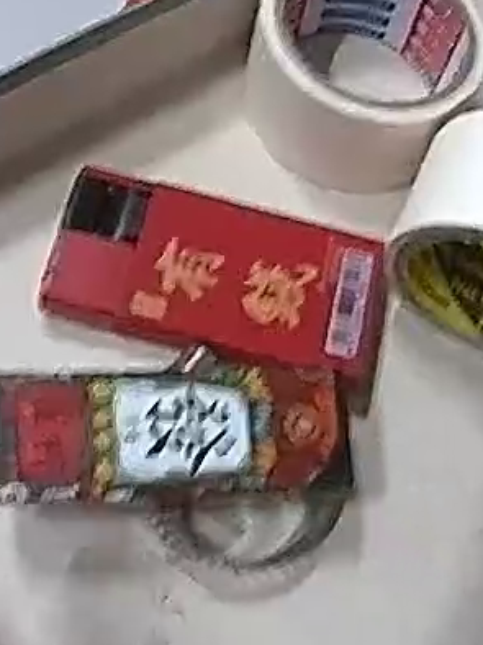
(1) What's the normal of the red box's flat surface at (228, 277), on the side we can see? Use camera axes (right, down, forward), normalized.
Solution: (0.15, -0.37, -0.92)
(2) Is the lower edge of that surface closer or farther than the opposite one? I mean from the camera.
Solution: closer
